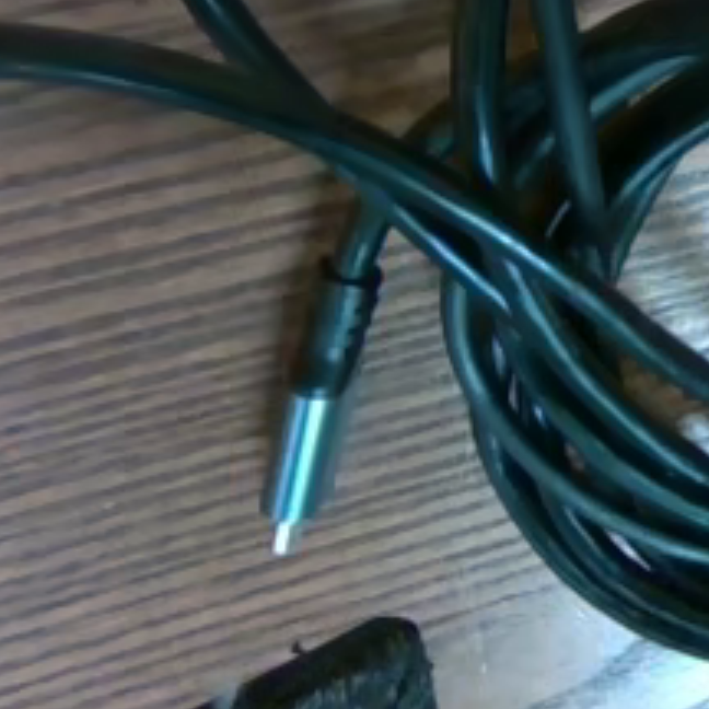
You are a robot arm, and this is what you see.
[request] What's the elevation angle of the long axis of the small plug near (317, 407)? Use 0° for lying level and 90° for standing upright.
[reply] 2 deg
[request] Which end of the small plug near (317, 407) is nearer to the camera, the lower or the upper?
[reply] upper
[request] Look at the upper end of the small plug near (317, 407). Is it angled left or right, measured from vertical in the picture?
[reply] right
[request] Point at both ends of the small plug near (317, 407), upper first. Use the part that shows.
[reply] (351, 268) and (281, 553)
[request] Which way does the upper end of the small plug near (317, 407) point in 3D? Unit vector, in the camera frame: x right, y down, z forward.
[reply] (0.19, -0.86, -0.48)
